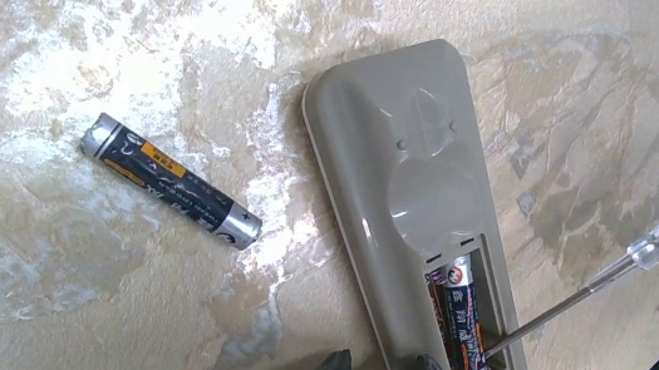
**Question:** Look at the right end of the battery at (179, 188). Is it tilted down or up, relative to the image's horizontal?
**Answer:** Down

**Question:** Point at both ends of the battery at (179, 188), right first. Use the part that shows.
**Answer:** (256, 238) and (89, 128)

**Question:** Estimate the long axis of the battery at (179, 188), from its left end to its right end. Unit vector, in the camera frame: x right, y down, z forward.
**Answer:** (0.74, 0.59, 0.33)

